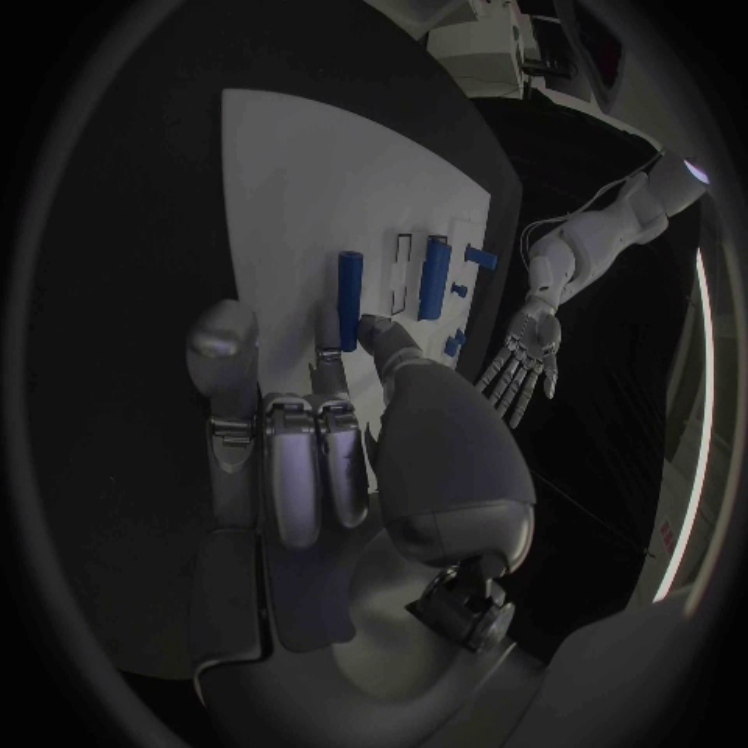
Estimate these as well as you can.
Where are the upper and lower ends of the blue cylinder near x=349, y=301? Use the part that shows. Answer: x=350, y=251 and x=348, y=351
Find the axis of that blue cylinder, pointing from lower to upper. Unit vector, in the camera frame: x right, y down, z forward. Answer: x=0.07, y=-0.82, z=-0.57
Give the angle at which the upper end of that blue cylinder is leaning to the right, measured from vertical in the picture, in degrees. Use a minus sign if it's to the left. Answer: 1
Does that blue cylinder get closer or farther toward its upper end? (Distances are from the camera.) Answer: Closer
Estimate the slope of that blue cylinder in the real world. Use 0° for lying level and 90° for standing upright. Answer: 1°
